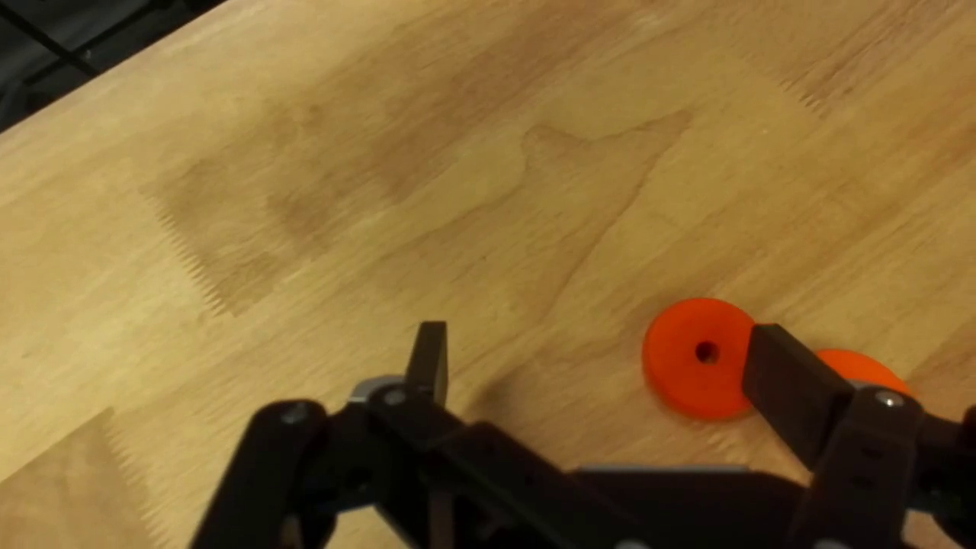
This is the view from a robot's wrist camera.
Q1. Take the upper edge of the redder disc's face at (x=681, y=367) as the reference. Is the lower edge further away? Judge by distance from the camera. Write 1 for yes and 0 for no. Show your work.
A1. Normal (right, down, forward): [-0.10, -0.41, -0.91]
Result: 0

